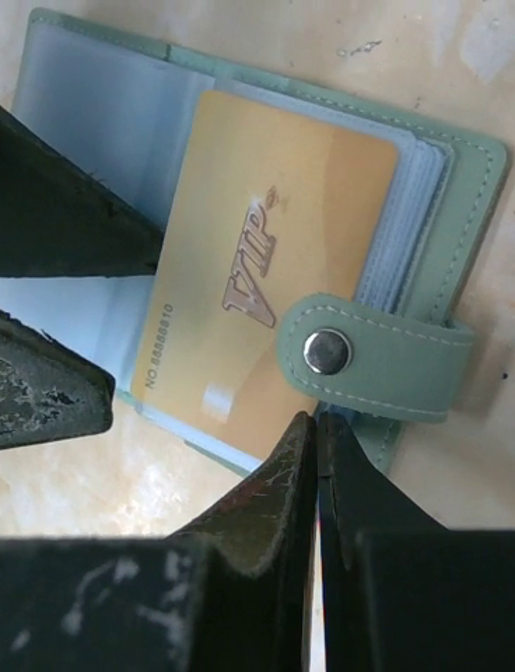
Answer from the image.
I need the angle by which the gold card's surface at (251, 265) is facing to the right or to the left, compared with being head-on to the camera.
28° to the left

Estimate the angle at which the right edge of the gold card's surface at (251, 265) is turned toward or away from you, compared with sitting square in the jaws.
21° toward me

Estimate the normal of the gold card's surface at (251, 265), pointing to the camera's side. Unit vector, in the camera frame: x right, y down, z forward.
x=-0.47, y=0.12, z=-0.88

